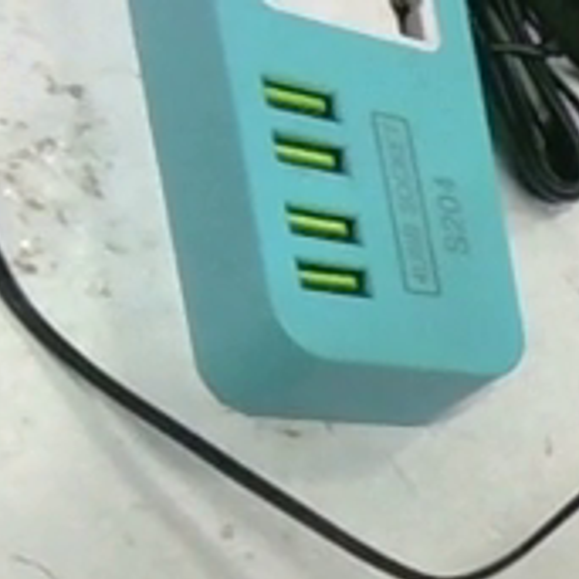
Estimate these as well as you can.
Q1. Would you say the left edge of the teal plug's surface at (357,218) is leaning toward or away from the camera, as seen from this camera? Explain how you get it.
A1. Normal (right, down, forward): (0.41, -0.35, -0.84)
Result: Toward

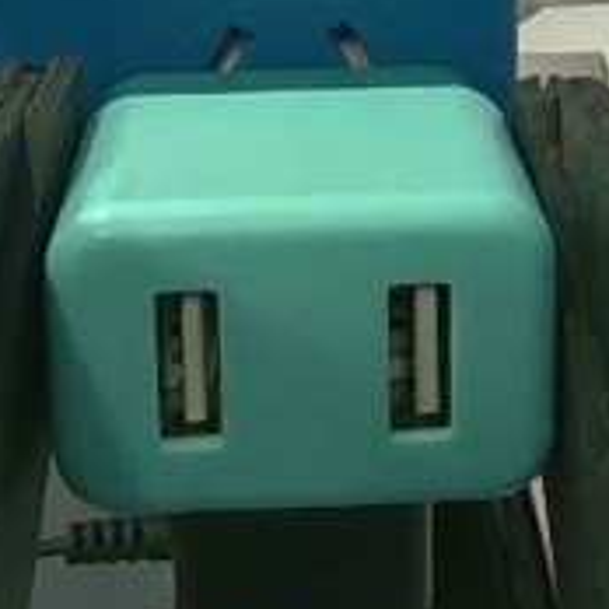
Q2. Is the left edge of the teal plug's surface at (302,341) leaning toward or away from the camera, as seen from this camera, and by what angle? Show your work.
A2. Normal (right, down, forward): (0.01, 0.36, -0.93)
Result: Toward by 1 degree

